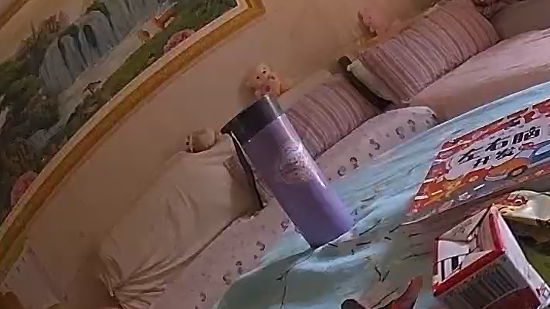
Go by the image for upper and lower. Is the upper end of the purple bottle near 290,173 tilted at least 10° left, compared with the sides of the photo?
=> yes
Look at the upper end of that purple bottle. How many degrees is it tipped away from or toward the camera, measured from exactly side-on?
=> 4° toward
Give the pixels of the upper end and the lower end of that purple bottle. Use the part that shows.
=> 248,106 and 335,240
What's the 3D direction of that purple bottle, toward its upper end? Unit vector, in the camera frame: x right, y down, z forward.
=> x=-0.58, y=-0.81, z=-0.02
